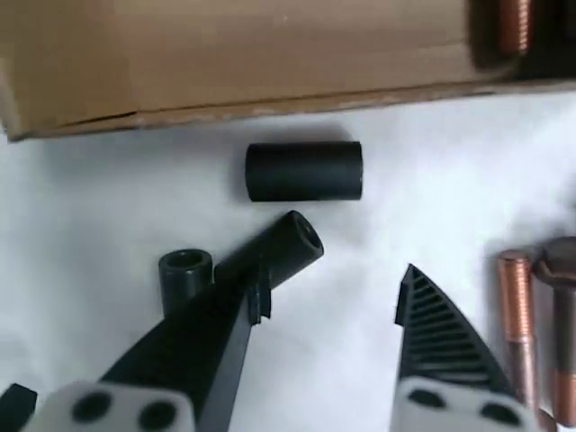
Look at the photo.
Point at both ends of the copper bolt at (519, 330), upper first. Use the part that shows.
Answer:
(510, 250) and (528, 417)
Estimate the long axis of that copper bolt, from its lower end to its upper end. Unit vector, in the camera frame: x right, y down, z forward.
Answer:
[-0.23, -0.95, -0.21]
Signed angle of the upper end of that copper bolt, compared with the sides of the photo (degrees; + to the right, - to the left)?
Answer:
-6
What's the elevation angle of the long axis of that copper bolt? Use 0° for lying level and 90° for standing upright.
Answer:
4 degrees.
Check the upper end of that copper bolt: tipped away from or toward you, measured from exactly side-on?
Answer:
Toward me.
